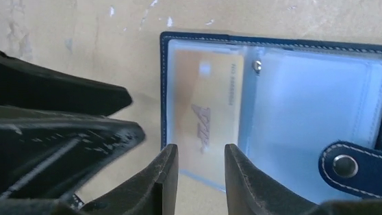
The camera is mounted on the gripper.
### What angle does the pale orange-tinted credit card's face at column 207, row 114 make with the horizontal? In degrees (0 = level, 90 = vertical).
2°

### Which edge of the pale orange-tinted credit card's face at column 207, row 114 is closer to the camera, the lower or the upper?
Upper

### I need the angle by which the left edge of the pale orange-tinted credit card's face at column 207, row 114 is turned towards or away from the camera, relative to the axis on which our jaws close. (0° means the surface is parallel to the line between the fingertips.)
39° away

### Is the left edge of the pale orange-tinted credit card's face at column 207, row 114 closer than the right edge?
No

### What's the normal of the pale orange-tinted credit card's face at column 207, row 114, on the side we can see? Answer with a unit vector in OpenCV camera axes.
x=-0.67, y=0.18, z=-0.72

